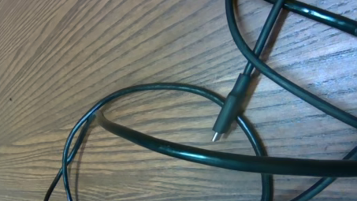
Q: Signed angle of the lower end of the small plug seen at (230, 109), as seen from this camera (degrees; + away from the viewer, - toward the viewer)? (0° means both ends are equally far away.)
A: 5
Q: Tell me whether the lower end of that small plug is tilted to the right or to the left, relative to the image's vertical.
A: left
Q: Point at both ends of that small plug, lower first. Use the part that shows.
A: (214, 141) and (247, 75)
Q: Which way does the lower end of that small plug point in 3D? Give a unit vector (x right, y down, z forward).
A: (-0.37, 0.92, 0.11)
